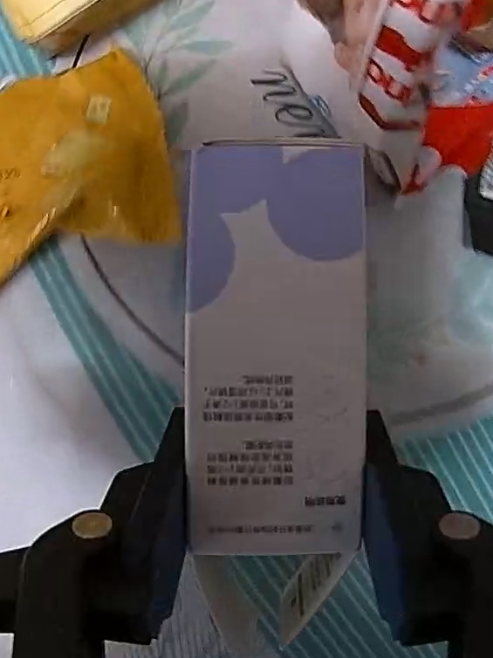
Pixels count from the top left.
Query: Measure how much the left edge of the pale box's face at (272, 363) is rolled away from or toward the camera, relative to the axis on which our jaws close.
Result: Toward by 1°
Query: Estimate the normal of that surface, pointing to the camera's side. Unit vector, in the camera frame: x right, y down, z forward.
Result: [-0.03, -0.05, -1.00]
